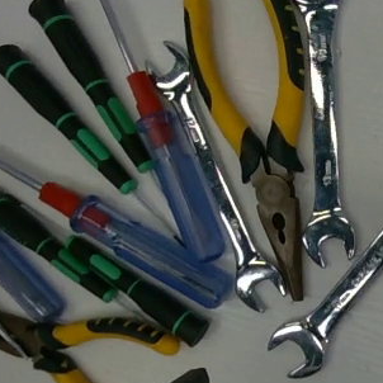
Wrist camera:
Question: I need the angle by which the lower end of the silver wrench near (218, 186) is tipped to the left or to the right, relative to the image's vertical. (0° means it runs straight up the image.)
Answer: 23° to the right

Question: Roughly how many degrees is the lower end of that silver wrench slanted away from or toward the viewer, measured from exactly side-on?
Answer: 7° toward the viewer

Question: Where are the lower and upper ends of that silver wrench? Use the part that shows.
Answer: (270, 308) and (159, 44)

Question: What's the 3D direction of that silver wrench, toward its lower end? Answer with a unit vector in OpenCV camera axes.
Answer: [0.37, 0.92, -0.13]

